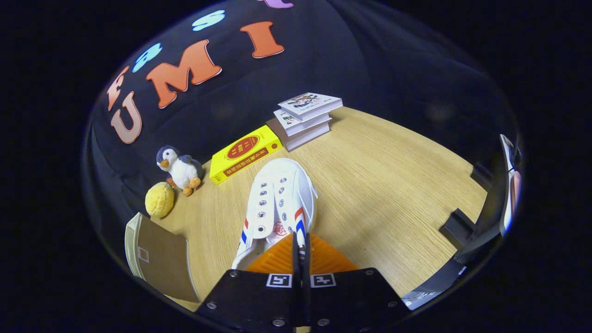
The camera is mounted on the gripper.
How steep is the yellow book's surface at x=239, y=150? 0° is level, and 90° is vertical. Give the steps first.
Normal (right, down, forward): x=-0.33, y=-0.68, z=-0.65
Up: x=-0.34, y=-0.72, z=-0.60
Result: 4 degrees
